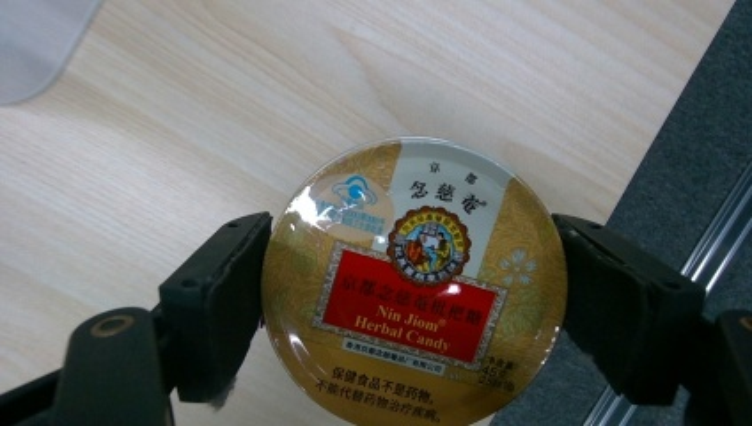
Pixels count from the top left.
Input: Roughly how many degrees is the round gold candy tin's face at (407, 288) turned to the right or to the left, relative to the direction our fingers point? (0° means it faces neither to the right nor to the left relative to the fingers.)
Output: 1° to the right
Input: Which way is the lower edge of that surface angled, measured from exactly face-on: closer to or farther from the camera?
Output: farther from the camera
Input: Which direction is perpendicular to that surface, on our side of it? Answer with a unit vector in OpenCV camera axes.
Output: x=0.02, y=0.08, z=-1.00
